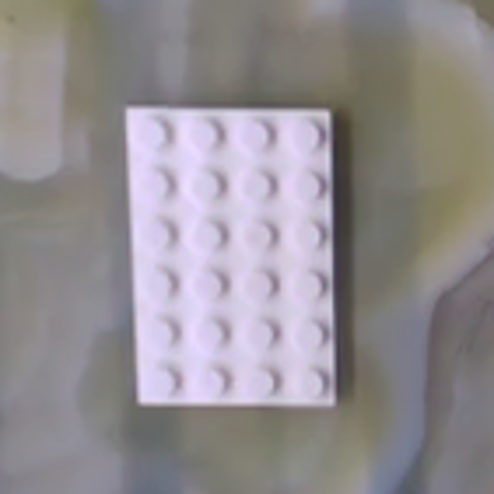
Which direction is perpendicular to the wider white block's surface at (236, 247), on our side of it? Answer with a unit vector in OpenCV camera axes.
(-0.18, 0.13, -0.98)
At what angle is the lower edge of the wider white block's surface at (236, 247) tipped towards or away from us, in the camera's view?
away by 7 degrees
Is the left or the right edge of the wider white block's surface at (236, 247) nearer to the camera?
right
